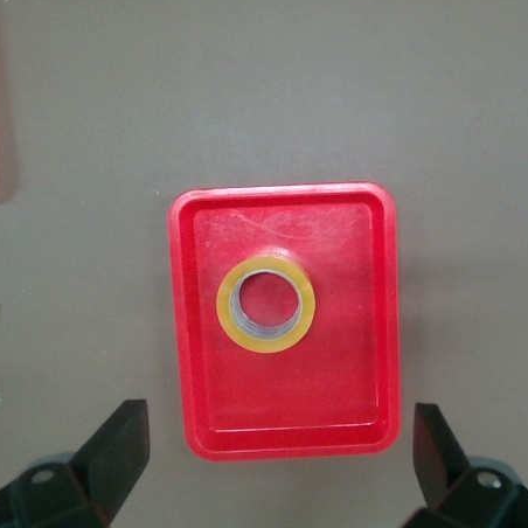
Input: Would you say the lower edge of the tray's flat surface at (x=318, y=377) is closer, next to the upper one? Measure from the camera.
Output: no
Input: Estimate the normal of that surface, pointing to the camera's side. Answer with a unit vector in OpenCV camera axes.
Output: x=-0.10, y=0.14, z=-0.99
